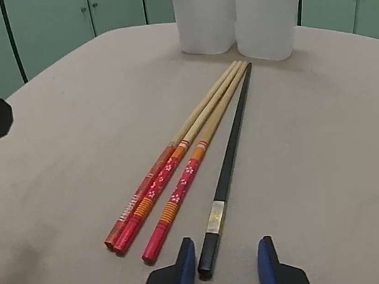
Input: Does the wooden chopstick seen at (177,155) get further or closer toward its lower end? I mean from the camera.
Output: closer
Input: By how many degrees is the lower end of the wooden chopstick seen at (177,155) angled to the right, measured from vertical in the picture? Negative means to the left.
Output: -33
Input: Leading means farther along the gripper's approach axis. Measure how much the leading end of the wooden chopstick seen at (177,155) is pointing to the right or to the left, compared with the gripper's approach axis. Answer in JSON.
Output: {"direction": "right", "degrees": 19}
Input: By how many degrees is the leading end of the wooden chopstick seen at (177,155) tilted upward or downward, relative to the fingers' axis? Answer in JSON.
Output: {"direction": "up", "degrees": 29}
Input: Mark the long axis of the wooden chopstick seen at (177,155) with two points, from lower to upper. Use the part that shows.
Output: (116,253) and (242,61)
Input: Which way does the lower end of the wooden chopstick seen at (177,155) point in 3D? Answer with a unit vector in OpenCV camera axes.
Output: (-0.38, 0.58, -0.72)
